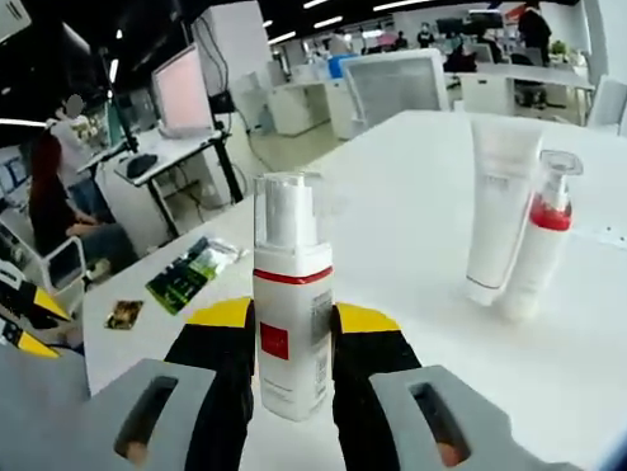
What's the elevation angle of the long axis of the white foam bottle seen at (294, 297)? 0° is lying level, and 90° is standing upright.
61°
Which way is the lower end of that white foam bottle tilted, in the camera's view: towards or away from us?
away from us
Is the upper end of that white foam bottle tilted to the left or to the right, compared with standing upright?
to the right
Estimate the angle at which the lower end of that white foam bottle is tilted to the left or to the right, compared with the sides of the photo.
to the right by 3°
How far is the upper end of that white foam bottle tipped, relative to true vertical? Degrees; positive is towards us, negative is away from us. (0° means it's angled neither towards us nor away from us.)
-24
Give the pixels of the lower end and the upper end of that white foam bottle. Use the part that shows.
(301, 420) and (287, 171)
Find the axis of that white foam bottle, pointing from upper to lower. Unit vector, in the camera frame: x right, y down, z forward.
[0.05, 0.99, 0.15]
